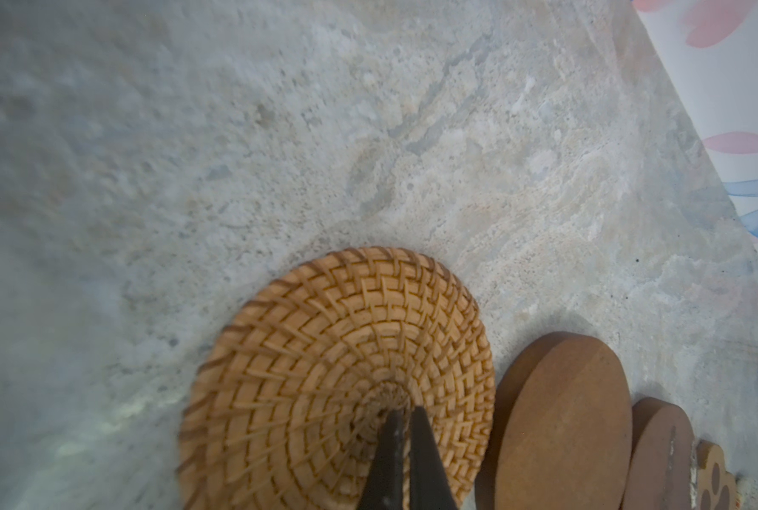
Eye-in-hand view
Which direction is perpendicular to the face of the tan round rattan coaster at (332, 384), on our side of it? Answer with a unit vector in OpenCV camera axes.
[0.37, 0.00, -0.93]
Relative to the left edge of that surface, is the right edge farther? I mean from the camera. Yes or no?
Yes.
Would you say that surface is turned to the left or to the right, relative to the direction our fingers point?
To the right.
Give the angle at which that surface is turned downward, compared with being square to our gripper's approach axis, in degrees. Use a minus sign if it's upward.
-26
